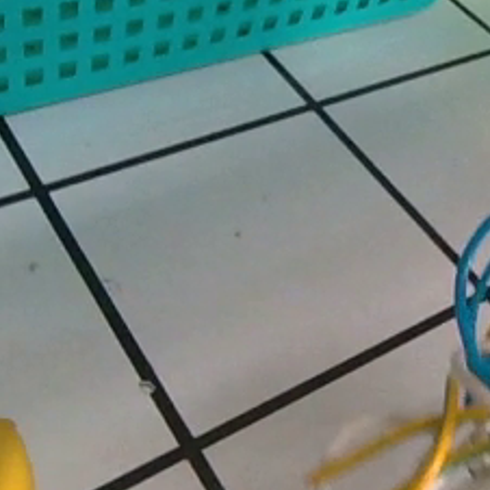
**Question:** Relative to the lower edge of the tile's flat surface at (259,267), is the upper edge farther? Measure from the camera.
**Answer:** Yes.

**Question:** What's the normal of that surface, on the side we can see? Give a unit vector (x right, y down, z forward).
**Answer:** (0.05, -0.66, -0.75)

